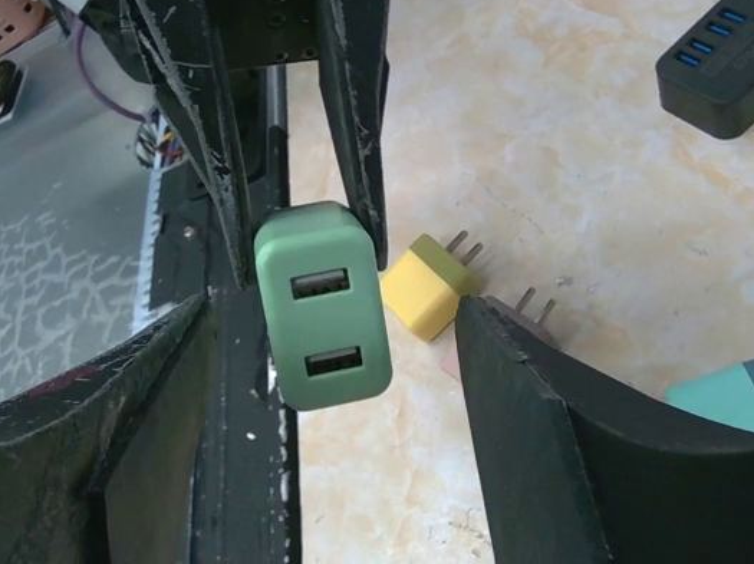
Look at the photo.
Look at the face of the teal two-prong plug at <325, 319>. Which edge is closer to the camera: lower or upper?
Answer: upper
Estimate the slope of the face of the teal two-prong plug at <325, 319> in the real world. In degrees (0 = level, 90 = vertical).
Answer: 51 deg
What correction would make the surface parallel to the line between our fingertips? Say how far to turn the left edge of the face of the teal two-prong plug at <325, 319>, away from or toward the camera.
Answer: turn it away from the camera by 5 deg
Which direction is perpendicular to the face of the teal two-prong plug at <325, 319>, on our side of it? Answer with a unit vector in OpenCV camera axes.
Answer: x=0.14, y=0.24, z=-0.96
